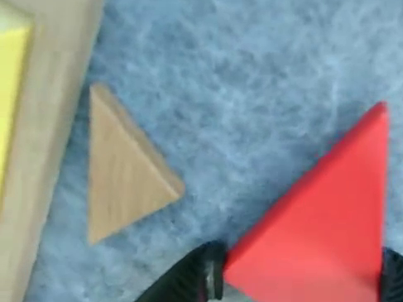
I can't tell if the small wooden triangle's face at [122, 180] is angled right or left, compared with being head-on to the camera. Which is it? left
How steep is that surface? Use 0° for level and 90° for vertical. 4 deg
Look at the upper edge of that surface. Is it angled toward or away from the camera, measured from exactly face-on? toward
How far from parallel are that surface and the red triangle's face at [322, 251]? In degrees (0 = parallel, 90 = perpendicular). 3 deg
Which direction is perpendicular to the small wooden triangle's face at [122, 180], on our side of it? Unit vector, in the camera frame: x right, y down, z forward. (-0.28, 0.41, -0.87)
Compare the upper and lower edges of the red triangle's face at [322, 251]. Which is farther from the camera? lower
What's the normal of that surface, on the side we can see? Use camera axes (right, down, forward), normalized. (-0.24, 0.38, -0.89)
